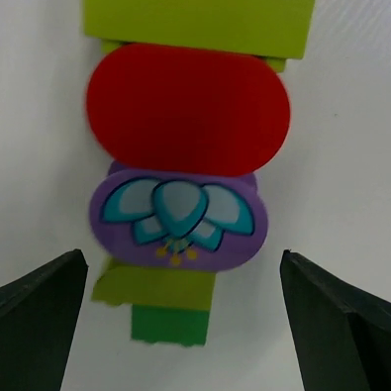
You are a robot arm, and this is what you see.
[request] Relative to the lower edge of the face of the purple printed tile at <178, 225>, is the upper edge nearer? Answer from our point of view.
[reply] yes
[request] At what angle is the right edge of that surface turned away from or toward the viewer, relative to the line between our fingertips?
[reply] 1 degree toward
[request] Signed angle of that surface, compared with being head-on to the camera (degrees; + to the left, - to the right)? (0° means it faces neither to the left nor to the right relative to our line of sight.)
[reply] 4
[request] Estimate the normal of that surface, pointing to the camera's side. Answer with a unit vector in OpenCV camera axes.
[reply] (-0.02, 0.41, -0.91)
